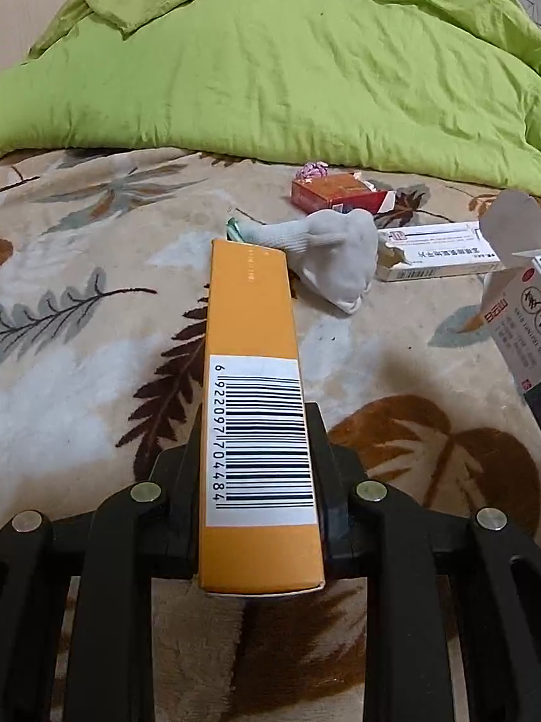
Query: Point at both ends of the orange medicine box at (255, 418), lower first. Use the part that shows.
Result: (268, 595) and (244, 239)
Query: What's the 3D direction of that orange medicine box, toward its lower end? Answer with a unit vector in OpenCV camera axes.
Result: [0.08, 0.81, -0.58]
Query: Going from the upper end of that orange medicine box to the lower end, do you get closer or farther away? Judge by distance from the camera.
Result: Closer.
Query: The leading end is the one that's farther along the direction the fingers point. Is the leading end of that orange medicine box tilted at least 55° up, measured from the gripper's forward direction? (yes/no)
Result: No.
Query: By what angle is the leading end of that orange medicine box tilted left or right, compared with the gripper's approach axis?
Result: 4° left.
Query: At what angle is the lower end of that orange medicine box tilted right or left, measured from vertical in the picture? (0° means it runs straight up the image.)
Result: 4° right.
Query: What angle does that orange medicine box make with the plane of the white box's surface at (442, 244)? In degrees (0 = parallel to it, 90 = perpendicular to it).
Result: 0°.
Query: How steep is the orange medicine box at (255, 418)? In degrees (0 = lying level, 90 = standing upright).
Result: 10°.
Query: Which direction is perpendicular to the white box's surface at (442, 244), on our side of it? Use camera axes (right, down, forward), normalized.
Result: [-0.01, -0.58, -0.81]
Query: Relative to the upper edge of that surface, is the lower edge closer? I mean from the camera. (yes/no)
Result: Yes.
